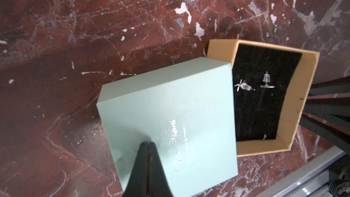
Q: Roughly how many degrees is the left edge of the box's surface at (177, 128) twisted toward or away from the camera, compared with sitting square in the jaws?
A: toward by 12°
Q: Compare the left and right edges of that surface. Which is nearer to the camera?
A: left
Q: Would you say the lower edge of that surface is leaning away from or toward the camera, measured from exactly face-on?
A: away
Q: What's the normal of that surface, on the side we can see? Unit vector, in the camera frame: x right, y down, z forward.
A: [0.38, 0.37, -0.85]
